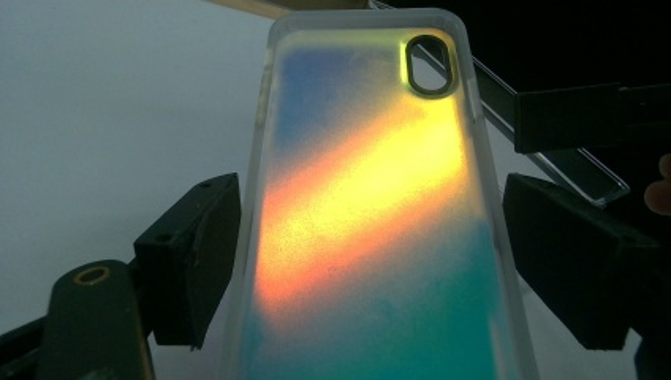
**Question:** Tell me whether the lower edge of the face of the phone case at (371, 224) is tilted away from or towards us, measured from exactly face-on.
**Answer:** towards us

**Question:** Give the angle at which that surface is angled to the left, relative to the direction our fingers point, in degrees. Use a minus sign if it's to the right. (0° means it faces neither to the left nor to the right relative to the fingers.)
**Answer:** 3

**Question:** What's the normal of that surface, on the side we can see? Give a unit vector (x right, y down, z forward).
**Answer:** [-0.04, -0.46, -0.89]

